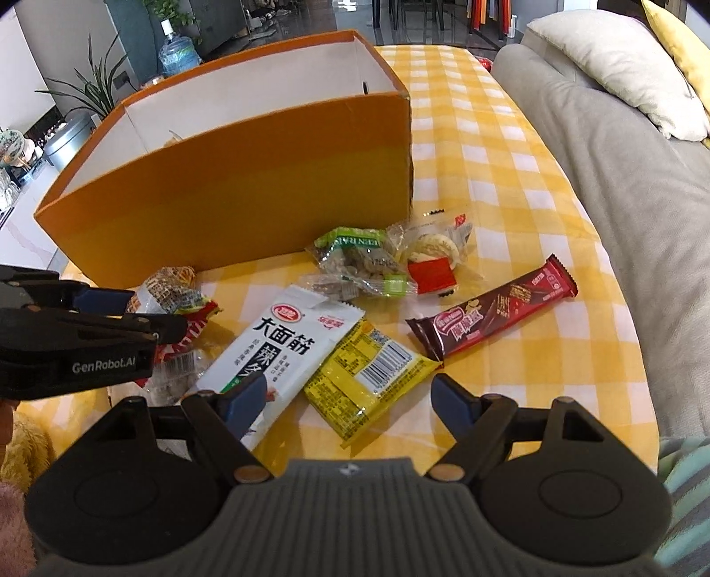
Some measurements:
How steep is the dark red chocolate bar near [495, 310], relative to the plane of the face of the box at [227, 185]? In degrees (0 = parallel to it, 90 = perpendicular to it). 14 deg
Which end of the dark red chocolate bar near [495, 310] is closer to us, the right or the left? left
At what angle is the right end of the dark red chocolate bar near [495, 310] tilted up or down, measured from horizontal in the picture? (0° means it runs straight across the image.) 26 deg up
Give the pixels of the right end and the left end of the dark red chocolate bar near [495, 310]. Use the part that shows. [570, 272] and [417, 346]
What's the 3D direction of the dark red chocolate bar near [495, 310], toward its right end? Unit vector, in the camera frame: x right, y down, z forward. (0.92, -0.35, 0.14)
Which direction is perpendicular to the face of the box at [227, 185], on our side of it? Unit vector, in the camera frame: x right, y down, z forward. (0.14, 0.81, -0.58)
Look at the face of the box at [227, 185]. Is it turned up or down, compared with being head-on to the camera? down
